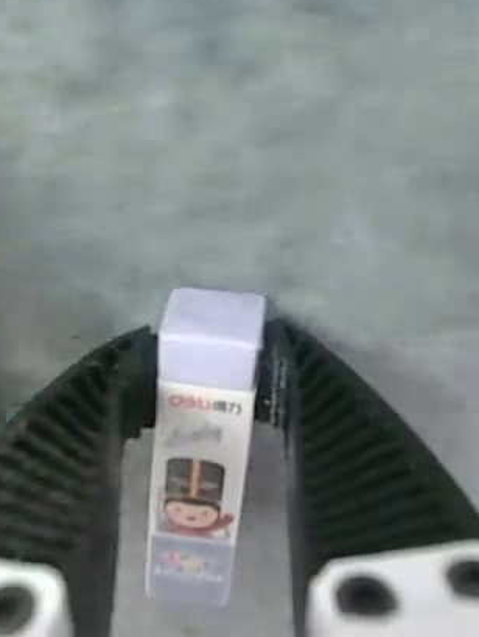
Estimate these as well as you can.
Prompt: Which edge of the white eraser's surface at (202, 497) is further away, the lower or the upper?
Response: lower

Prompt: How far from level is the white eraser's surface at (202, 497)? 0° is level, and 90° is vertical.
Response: 3 degrees

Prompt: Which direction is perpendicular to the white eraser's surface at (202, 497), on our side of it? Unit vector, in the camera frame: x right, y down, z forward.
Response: x=-0.10, y=0.58, z=-0.81

